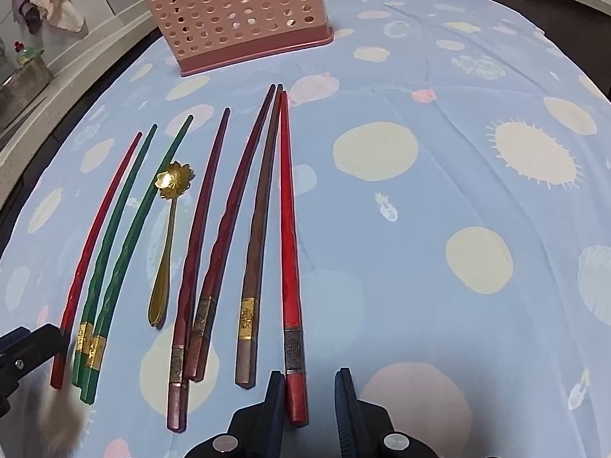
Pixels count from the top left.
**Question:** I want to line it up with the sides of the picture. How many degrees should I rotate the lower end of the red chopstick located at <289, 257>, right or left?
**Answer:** turn it 3° left

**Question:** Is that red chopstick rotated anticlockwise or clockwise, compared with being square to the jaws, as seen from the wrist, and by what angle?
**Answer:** 6° anticlockwise

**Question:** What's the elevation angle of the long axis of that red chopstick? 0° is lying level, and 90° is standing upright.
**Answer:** 1°

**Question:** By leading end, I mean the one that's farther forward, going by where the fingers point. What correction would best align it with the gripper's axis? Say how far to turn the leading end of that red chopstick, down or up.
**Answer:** turn it 50° down

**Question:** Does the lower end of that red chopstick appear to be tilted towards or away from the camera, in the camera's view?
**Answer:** towards

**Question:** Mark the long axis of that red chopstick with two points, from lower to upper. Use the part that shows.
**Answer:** <299, 426> and <284, 90>

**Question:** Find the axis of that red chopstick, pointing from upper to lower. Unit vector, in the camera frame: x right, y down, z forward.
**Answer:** x=0.06, y=0.78, z=-0.62

